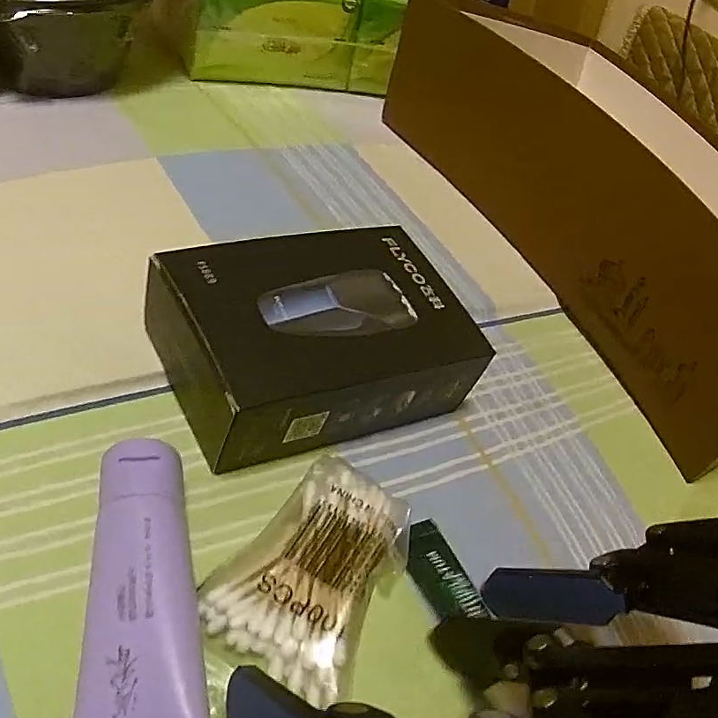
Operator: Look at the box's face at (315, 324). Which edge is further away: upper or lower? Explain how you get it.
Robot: Normal (right, down, forward): x=0.37, y=-0.61, z=-0.70
Result: Upper
